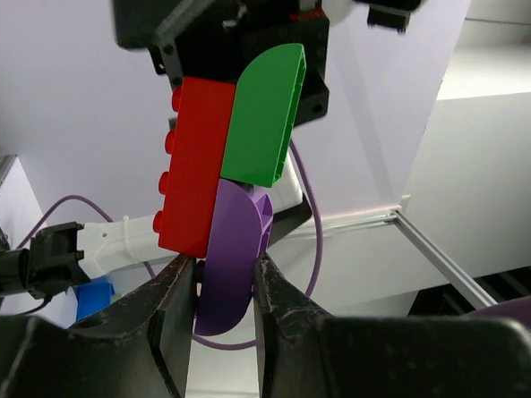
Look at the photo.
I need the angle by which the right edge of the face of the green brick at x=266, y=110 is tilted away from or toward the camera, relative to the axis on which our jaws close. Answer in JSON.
{"direction": "toward", "degrees": 9}
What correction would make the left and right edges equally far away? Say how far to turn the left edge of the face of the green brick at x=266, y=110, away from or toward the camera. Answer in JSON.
{"turn": "toward", "degrees": 5}
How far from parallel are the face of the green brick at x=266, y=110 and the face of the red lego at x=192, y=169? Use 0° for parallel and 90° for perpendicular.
3°
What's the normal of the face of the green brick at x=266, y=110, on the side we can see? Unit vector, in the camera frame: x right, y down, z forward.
[-0.09, 0.20, -0.98]
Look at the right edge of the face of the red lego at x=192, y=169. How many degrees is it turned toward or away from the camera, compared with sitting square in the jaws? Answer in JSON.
{"direction": "toward", "degrees": 7}
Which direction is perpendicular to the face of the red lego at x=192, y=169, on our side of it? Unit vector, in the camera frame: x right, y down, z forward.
[-0.05, 0.17, -0.98]
